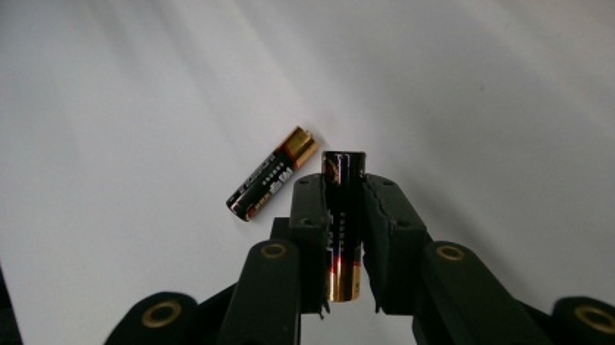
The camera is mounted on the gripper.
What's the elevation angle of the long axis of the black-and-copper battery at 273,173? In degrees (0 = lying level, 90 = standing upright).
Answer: 2 degrees.
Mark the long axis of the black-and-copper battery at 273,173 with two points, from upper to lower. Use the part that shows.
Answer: 310,134 and 234,214
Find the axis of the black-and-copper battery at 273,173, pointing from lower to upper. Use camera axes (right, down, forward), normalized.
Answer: x=0.68, y=-0.73, z=0.05
